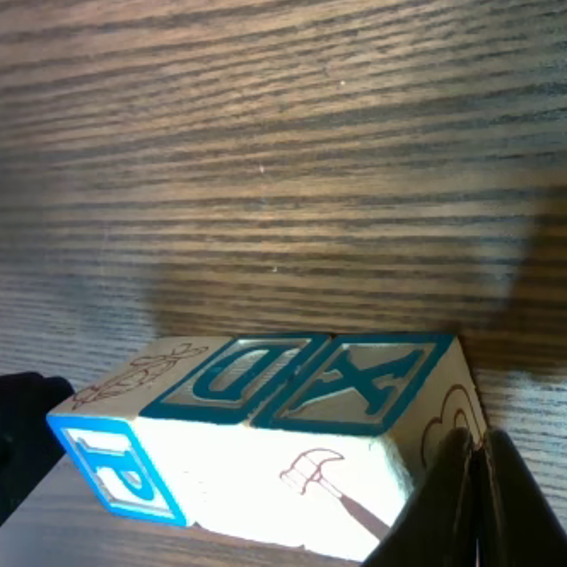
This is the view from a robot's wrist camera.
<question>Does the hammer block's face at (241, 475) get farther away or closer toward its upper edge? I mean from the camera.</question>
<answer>closer</answer>
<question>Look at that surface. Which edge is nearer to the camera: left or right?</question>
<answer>the right edge</answer>
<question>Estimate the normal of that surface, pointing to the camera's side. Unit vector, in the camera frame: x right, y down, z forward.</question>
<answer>[-0.60, 0.45, -0.67]</answer>
